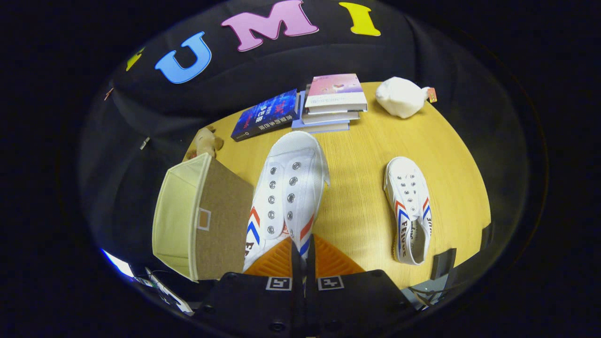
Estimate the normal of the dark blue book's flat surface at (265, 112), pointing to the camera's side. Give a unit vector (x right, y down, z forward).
(-0.43, -0.47, -0.77)
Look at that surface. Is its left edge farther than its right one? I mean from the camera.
yes
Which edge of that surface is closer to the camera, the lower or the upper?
the lower edge
